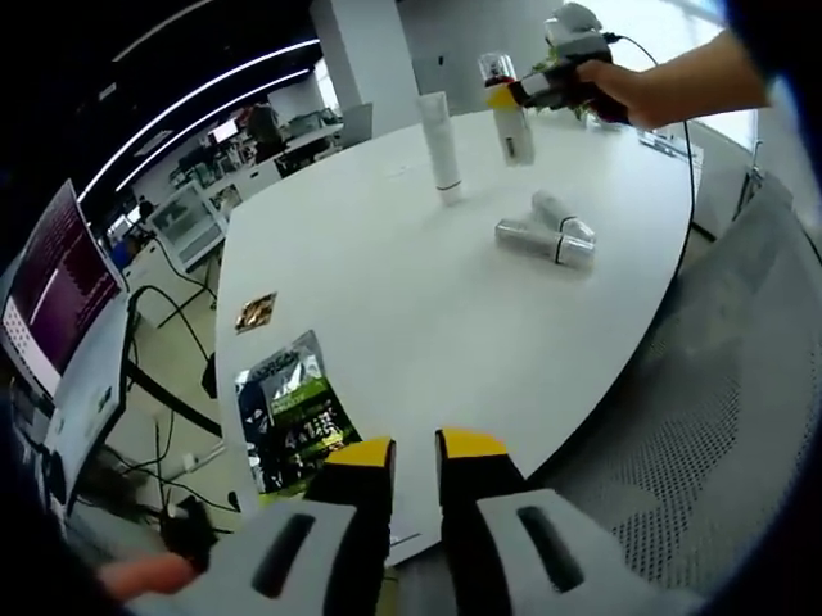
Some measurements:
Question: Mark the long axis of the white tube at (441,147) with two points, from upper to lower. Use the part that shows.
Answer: (431,93) and (450,203)

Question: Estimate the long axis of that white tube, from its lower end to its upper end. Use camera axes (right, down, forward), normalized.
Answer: x=-0.20, y=-0.68, z=-0.70

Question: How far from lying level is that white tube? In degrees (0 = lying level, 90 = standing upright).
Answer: 88 degrees

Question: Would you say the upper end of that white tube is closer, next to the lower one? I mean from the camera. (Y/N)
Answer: Y

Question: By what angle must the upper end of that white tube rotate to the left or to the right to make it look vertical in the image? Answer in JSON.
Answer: {"turn": "right", "degrees": 10}

